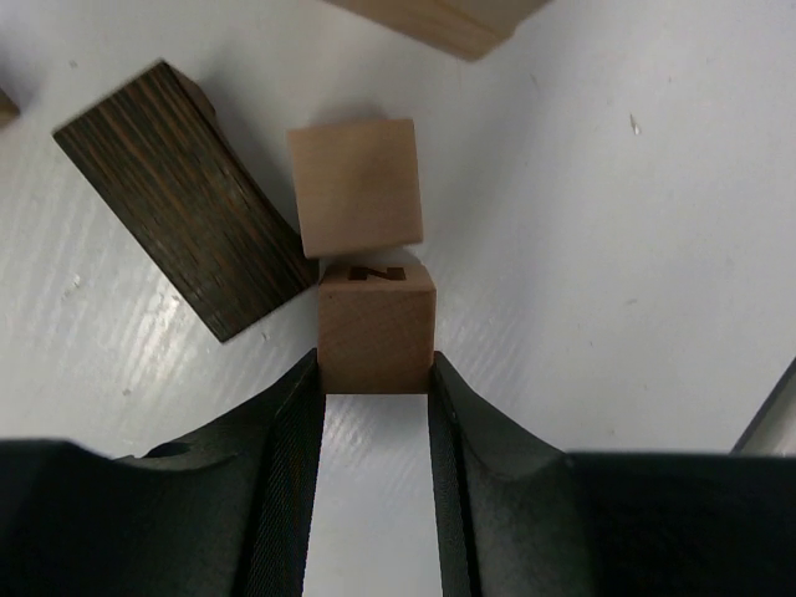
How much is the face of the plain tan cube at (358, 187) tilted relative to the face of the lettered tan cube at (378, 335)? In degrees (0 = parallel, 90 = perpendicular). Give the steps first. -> Normal (right, down, forward): x=0.15, y=0.26, z=-0.95
Other normal: x=0.07, y=0.25, z=-0.97
Result: 4 degrees
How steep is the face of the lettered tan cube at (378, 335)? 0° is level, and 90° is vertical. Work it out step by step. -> Normal (right, down, forward): x=0.07, y=0.25, z=-0.97
Up: x=0.15, y=0.25, z=-0.96
Result: 5 degrees
